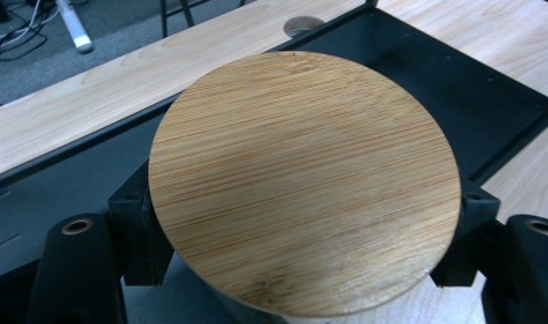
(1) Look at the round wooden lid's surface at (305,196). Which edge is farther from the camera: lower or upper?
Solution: upper
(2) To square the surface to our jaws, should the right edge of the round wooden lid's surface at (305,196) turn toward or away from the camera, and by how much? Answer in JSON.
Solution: {"turn": "toward", "degrees": 1}
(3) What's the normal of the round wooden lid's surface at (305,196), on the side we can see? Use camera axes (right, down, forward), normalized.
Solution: (0.05, -0.52, -0.85)
